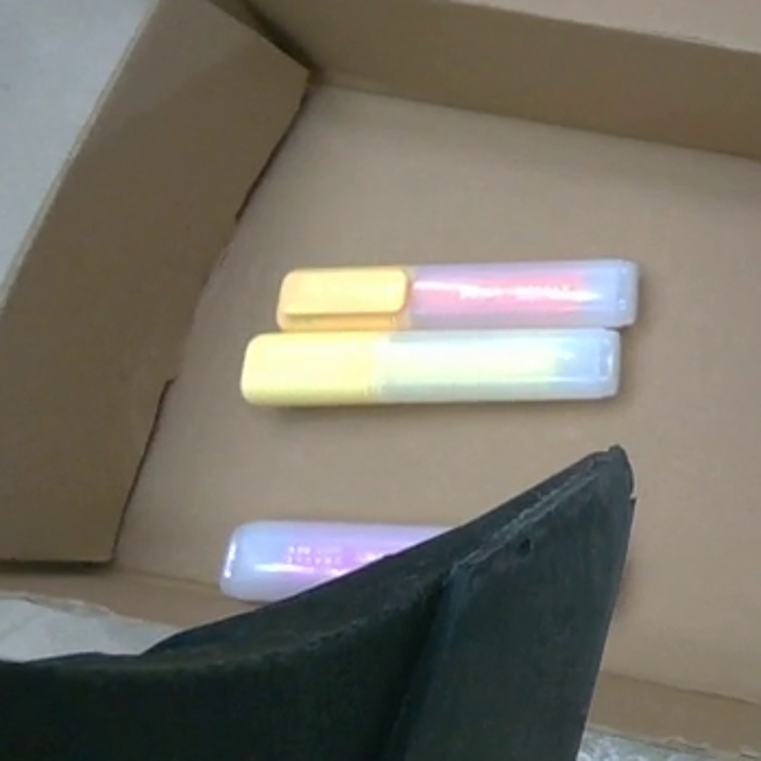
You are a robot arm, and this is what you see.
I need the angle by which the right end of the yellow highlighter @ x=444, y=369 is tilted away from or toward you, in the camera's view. Toward by 22 deg.
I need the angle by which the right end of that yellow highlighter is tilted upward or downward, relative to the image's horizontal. Up by 1 deg.
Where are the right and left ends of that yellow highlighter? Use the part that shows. x=618, y=364 and x=242, y=373
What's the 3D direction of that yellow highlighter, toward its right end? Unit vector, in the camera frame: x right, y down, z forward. [0.91, 0.00, -0.42]
